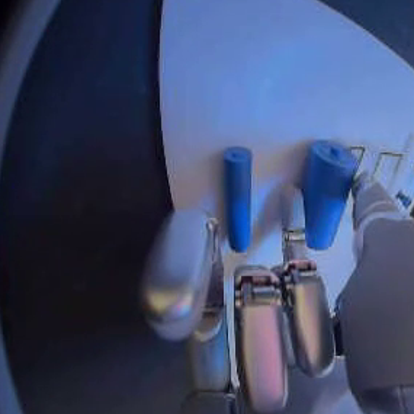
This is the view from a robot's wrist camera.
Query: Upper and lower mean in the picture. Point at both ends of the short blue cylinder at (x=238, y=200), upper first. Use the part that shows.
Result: (x=237, y=147) and (x=241, y=252)
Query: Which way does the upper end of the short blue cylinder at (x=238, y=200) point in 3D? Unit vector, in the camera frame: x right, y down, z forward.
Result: (-0.15, -0.80, -0.58)
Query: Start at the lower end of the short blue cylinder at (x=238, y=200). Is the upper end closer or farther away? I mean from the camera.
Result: closer
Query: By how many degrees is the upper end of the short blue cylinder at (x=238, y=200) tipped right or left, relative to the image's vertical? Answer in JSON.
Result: {"direction": "left", "degrees": 2}
